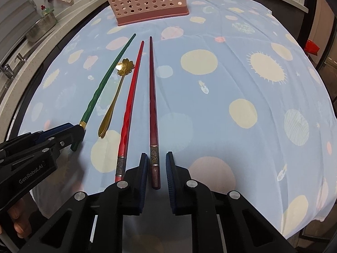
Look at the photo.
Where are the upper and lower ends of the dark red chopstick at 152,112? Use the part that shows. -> 150,36 and 155,189
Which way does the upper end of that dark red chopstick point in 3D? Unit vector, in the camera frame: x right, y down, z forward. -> (-0.08, -0.90, 0.43)
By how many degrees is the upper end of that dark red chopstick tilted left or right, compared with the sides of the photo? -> Left by 2 degrees
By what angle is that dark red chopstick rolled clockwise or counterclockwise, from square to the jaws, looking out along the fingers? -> Counterclockwise by 3 degrees
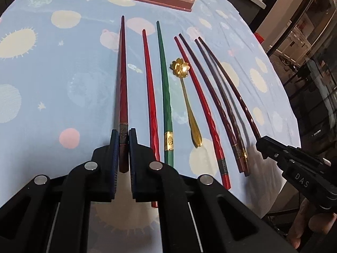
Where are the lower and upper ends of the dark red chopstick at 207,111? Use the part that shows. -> 227,189 and 175,36
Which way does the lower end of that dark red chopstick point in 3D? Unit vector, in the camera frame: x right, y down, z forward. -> (0.23, 0.93, -0.28)
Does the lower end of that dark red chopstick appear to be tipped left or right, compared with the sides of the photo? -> Right
